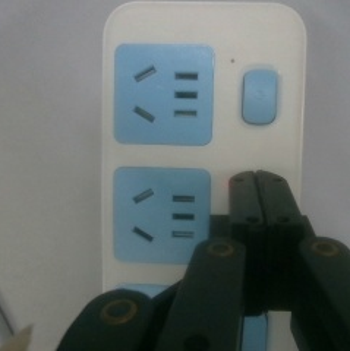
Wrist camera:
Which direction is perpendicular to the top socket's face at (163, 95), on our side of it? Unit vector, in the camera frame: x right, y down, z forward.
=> x=-0.19, y=0.06, z=-0.98
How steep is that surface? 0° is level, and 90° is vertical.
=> 1°.
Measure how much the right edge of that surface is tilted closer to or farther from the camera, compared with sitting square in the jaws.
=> 2° closer.
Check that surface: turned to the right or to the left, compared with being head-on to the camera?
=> Left.
